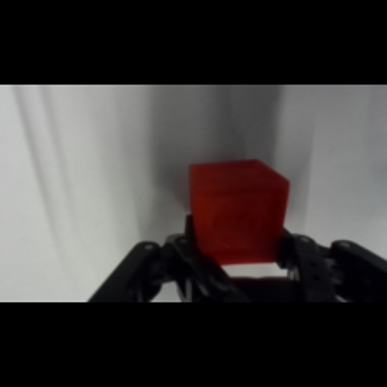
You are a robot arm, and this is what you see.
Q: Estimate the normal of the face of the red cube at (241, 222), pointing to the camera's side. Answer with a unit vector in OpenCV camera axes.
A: x=0.05, y=0.30, z=-0.95
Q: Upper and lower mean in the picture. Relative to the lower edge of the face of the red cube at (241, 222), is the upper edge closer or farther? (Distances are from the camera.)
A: closer
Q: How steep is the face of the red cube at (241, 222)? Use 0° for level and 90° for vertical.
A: 5 deg
